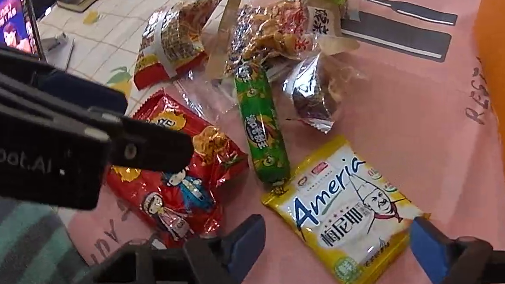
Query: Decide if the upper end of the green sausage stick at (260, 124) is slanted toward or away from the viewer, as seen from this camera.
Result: away
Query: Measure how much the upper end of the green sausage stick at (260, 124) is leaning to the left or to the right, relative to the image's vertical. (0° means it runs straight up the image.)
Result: left by 13°
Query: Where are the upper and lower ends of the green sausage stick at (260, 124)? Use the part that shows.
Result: (247, 61) and (275, 186)
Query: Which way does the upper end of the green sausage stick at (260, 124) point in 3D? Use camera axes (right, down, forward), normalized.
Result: x=-0.20, y=-0.92, z=0.34
